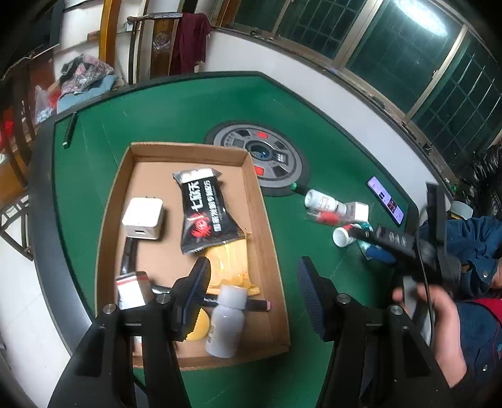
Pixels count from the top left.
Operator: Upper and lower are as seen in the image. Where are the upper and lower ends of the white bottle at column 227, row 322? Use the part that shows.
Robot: column 234, row 286 and column 219, row 357
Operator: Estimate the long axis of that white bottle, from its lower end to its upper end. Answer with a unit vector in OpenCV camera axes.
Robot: (0.19, -0.89, 0.41)
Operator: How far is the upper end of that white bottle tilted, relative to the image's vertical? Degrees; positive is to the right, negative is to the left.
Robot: 11
